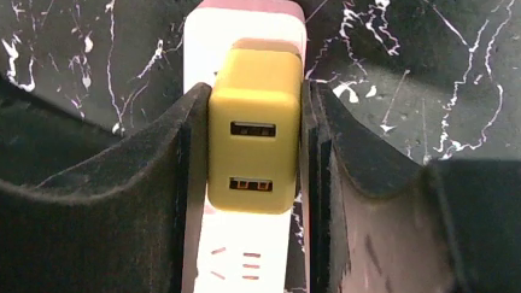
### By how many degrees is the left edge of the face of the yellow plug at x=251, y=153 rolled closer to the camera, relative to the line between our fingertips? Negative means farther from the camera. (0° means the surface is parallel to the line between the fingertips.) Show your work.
Normal (right, down, forward): x=-0.12, y=0.49, z=-0.86
Line between the fingertips: x=1.00, y=0.00, z=-0.02
Result: -6

